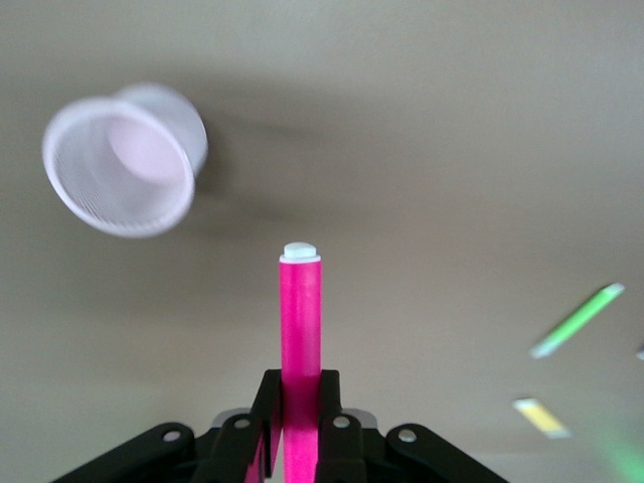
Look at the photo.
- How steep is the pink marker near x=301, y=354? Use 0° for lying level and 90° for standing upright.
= 20°
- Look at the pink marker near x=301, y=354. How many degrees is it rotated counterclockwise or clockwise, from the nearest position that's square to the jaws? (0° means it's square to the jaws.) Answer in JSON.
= {"direction": "clockwise", "degrees": 2}
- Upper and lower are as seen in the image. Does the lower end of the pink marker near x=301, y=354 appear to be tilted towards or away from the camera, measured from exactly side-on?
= away
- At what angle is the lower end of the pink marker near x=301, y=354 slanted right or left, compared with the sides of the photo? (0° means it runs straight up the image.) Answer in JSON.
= {"direction": "left", "degrees": 1}
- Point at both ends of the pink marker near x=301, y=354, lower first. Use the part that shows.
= x=300, y=482 and x=302, y=243
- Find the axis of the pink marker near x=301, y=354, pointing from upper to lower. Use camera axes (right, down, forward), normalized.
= (-0.02, 0.99, 0.16)
